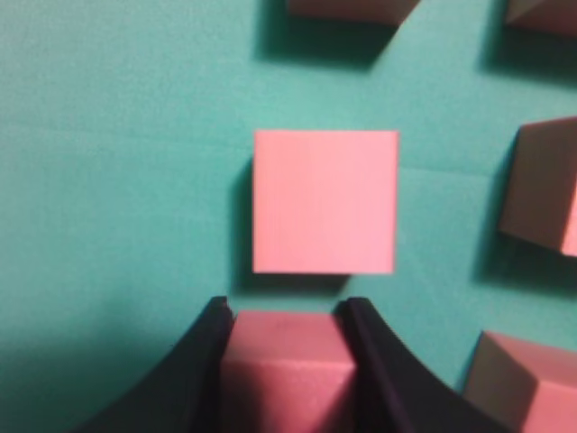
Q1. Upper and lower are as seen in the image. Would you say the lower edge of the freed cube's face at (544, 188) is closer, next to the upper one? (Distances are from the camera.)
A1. Yep.

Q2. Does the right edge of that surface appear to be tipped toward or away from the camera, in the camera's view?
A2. Toward.

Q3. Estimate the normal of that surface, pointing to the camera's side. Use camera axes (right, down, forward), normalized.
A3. x=-0.99, y=-0.13, z=-0.03

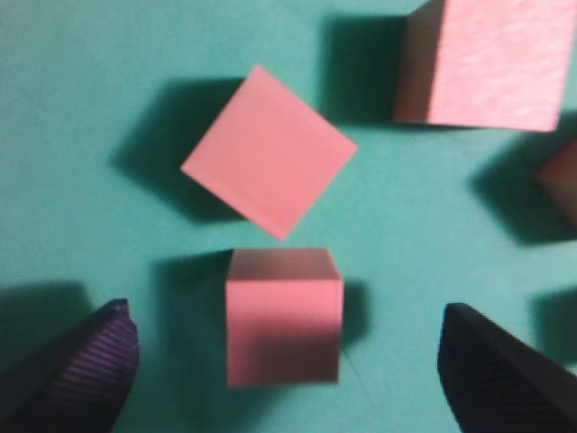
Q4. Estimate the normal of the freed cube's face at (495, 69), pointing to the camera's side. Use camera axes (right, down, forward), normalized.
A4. x=0.02, y=0.28, z=-0.96

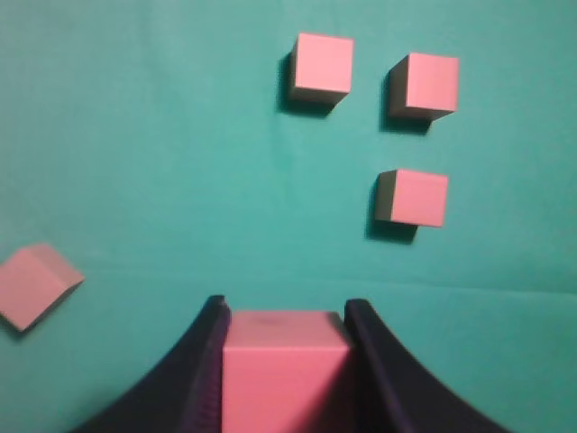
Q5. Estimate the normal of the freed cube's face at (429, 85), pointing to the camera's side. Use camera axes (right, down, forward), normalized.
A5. x=0.12, y=0.09, z=-0.99

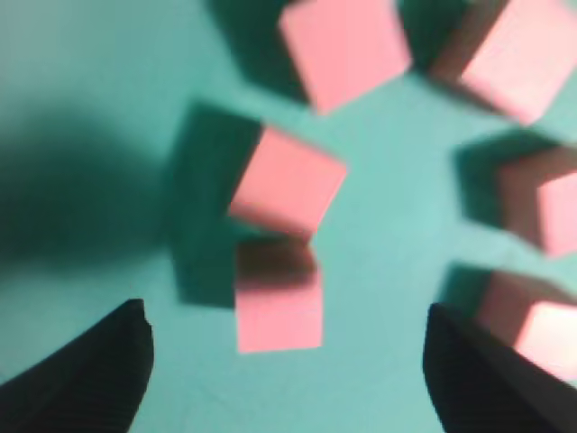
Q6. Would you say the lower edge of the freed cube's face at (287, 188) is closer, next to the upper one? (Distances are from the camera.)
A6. Nope.

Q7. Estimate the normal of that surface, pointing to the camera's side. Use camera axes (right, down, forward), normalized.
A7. x=0.09, y=0.37, z=-0.92

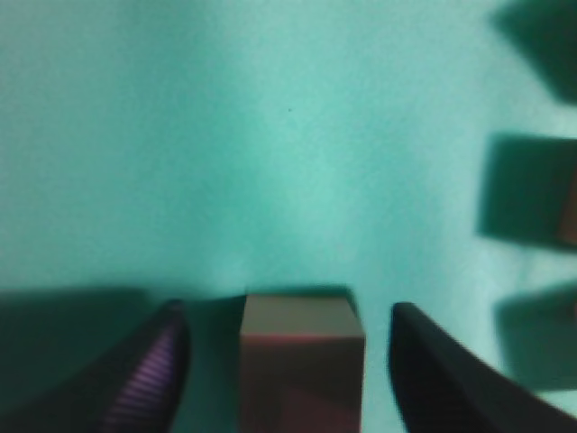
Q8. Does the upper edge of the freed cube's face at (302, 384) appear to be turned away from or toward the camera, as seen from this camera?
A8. Toward.

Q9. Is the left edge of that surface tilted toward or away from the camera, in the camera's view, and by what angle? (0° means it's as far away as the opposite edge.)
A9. Toward by 2 deg.

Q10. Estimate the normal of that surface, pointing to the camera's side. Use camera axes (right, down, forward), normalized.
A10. x=0.00, y=0.14, z=-0.99

